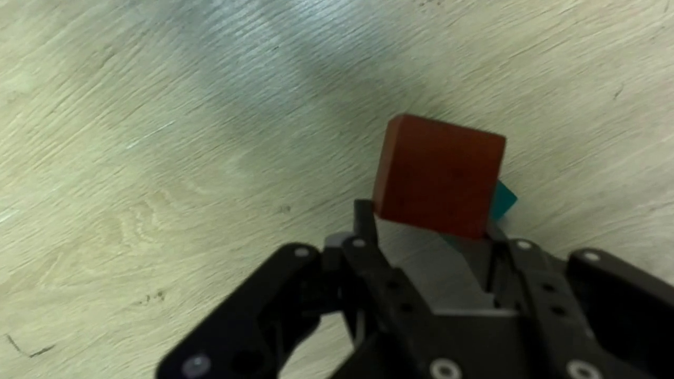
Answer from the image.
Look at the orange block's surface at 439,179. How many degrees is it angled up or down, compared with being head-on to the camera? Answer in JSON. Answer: {"direction": "down", "degrees": 2}
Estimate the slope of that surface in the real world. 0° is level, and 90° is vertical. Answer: 10°
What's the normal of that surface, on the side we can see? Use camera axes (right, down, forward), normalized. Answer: (-0.13, 0.05, -0.99)
